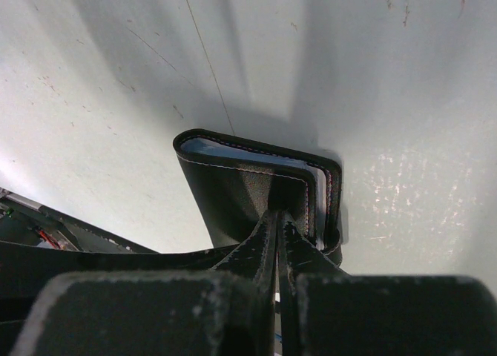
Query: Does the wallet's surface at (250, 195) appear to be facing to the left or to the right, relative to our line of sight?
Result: left
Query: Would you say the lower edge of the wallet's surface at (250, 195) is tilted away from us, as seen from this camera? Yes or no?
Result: yes
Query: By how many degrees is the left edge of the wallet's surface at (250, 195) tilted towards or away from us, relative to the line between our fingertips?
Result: away by 21 deg
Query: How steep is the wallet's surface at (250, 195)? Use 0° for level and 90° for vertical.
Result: 6 deg
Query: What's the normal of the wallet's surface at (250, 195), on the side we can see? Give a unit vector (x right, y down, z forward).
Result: [-0.42, 0.64, -0.64]
